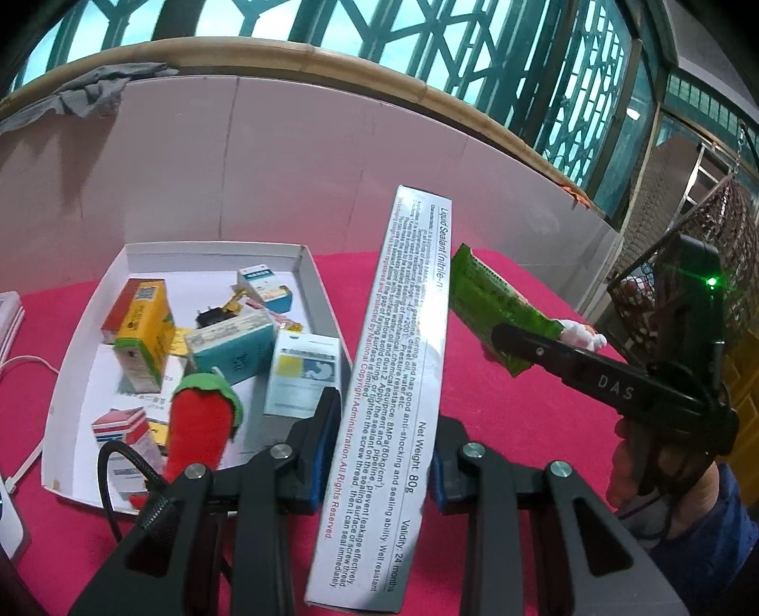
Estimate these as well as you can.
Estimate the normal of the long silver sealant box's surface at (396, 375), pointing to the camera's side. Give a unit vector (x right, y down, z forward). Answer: (0.12, -0.52, -0.85)
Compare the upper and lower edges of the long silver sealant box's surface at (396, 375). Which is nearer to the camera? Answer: Lower.
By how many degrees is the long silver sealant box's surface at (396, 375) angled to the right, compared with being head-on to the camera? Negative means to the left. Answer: 11
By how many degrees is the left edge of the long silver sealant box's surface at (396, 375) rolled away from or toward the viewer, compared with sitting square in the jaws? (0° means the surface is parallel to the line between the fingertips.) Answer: Toward by 6 degrees.
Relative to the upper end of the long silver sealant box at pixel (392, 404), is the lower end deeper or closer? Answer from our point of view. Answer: Closer.
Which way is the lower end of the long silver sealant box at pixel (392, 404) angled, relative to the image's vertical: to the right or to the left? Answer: Left.
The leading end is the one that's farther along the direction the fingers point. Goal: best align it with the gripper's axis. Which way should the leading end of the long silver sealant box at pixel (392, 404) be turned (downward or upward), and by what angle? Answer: Turn it down by 44 degrees.
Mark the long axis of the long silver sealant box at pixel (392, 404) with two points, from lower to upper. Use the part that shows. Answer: (350, 612) and (424, 189)
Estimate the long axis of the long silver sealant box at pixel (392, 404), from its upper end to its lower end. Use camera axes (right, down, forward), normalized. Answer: (-0.18, 0.82, -0.54)
